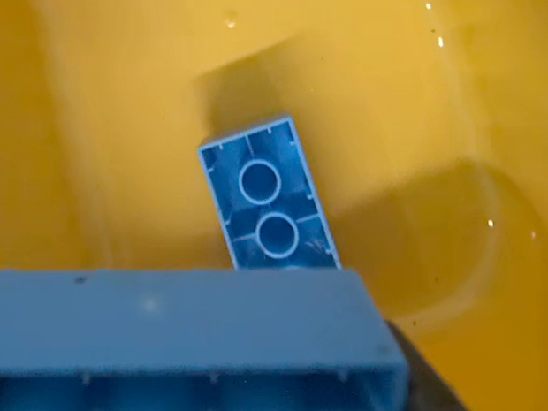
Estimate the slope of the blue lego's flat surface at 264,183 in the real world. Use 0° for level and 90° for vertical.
3°
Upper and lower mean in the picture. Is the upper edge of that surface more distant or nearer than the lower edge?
nearer
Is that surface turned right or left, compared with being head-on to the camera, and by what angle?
0°
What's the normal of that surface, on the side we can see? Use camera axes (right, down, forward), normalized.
(0.01, 0.24, -0.97)
